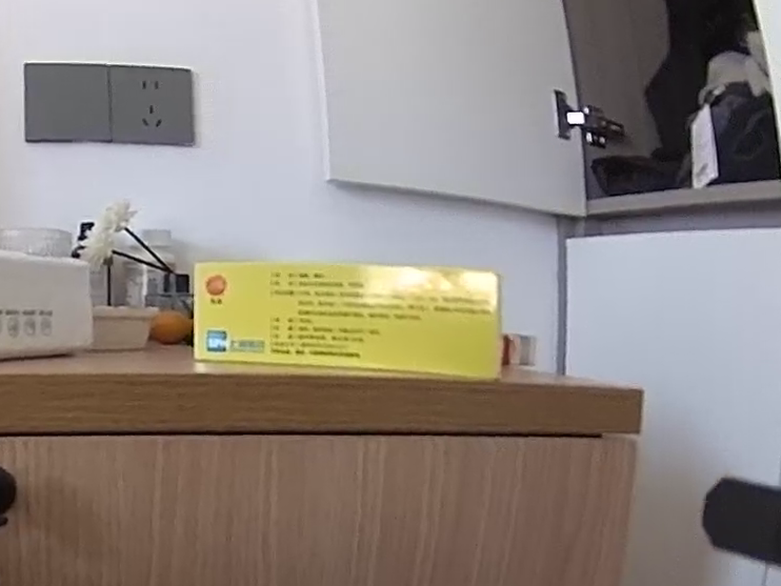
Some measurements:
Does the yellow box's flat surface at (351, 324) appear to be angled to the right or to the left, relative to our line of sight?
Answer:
Left.
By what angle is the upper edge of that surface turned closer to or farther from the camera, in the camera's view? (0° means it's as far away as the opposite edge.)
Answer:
1 deg farther.
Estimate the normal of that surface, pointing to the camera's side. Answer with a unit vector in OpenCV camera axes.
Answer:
[-0.12, -0.05, -0.99]
